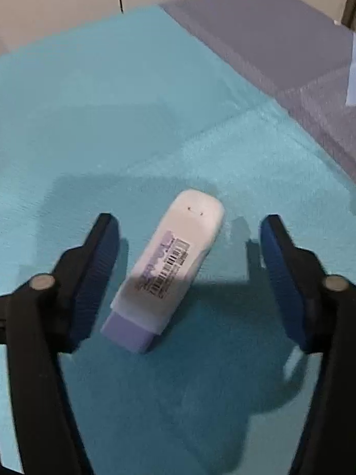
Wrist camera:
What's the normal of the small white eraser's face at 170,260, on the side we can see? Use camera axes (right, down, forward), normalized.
[-0.03, -0.32, -0.95]
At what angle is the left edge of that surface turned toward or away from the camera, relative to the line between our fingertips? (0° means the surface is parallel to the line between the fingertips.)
0 deg
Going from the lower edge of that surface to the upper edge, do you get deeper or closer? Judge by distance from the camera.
deeper
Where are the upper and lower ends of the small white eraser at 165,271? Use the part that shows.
208,194 and 120,345
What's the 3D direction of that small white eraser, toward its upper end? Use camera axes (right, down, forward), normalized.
[0.48, -0.84, 0.25]
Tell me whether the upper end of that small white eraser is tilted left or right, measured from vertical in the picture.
right
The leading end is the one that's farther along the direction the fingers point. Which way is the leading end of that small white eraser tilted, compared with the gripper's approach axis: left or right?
right
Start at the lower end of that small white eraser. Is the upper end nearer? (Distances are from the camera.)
no
